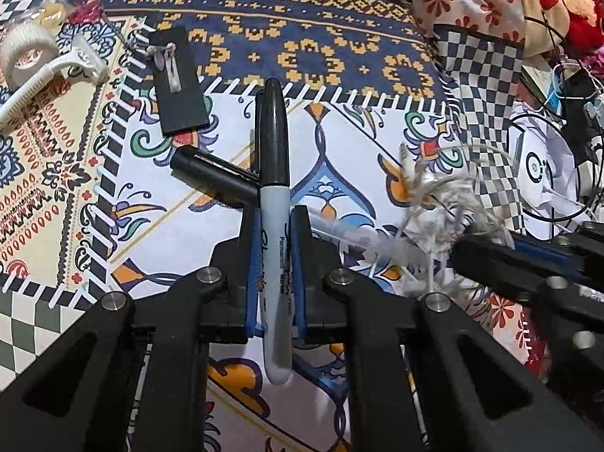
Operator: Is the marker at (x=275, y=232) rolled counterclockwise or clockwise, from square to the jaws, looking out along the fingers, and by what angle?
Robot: Counterclockwise by 2 degrees
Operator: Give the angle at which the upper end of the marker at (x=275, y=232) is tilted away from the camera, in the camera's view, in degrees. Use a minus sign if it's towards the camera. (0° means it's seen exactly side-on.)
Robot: 4
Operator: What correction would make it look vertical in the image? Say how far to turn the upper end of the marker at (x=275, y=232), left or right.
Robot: Turn it right by 1 degree
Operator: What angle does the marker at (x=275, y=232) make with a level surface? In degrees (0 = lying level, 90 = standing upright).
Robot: 8 degrees
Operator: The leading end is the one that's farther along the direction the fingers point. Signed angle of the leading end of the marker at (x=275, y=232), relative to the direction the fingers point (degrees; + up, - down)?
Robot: 54
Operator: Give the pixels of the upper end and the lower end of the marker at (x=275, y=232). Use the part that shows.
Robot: (x=271, y=78) and (x=279, y=384)
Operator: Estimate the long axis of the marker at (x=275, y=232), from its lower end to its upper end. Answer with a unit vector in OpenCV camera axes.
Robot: [-0.04, -1.00, 0.08]
